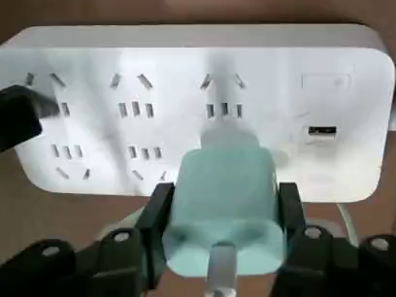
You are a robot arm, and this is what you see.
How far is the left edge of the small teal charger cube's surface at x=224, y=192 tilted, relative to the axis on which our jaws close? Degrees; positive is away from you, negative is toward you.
0
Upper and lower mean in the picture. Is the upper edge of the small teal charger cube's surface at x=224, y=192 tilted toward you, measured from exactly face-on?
no
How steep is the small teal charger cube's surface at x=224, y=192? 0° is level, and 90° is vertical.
87 deg
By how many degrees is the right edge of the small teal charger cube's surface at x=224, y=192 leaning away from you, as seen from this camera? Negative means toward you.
-4
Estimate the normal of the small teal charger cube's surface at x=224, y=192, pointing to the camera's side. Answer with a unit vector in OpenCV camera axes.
x=-0.08, y=-0.80, z=-0.60
